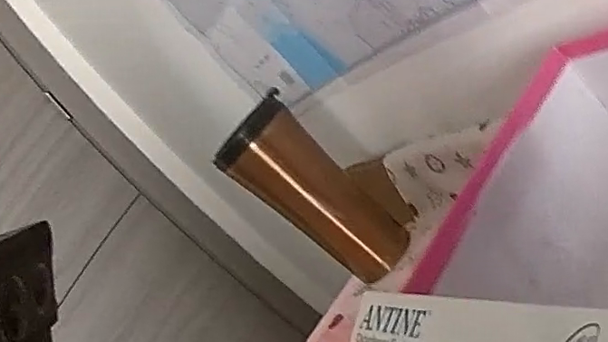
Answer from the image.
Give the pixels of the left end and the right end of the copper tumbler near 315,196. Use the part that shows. 241,123 and 392,268
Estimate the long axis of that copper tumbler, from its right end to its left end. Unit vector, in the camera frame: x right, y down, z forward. x=-0.70, y=-0.67, z=-0.24
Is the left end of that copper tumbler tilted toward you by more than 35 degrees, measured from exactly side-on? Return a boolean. False
